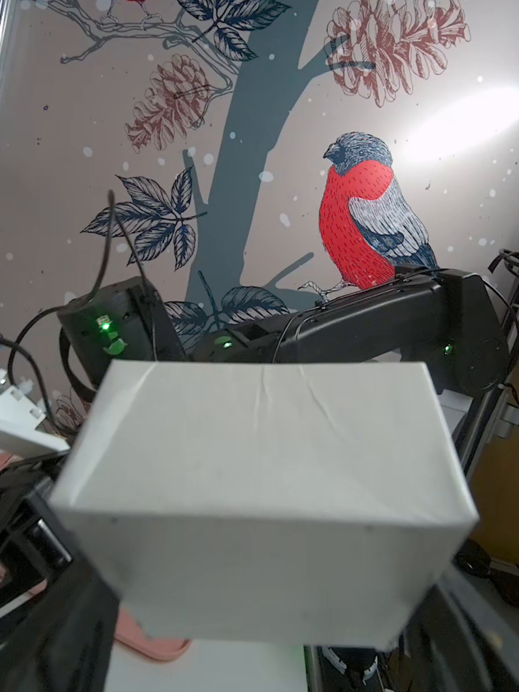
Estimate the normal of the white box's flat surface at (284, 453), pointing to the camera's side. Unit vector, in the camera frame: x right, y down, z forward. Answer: [-0.05, -0.70, -0.71]
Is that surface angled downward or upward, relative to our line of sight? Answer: upward
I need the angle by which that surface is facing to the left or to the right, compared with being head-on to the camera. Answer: 0°
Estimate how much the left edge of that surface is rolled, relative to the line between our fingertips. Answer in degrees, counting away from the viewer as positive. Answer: 3
